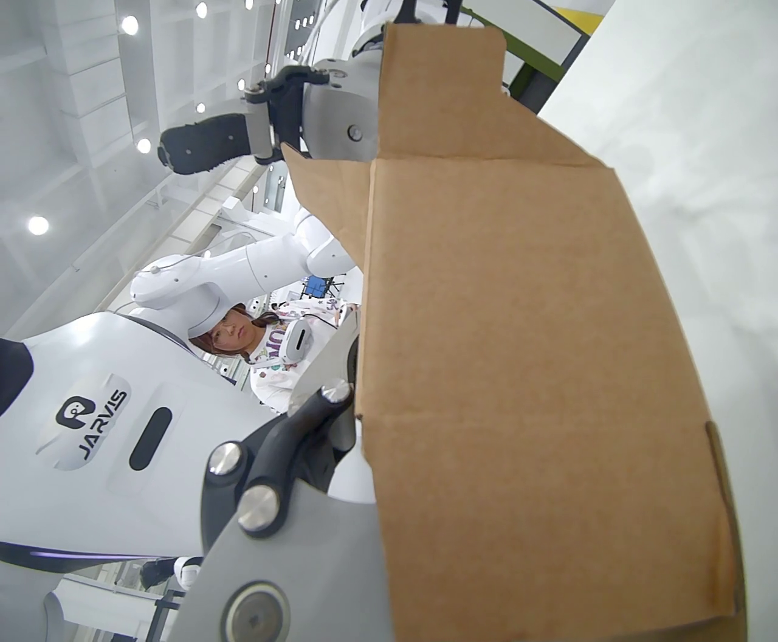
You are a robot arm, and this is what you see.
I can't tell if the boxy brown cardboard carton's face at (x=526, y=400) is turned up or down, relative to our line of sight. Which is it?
Up.
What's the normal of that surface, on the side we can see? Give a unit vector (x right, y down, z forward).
x=0.05, y=-0.39, z=-0.92
